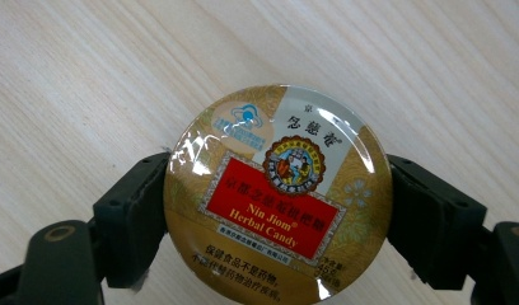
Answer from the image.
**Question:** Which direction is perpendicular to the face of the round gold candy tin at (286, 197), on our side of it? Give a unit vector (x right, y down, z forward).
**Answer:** [0.00, 0.08, -1.00]

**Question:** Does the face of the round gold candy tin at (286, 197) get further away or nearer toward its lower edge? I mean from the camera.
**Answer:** Further away.

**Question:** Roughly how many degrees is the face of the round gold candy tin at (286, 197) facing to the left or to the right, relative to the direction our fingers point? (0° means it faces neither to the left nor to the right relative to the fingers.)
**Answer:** Left by 3 degrees.

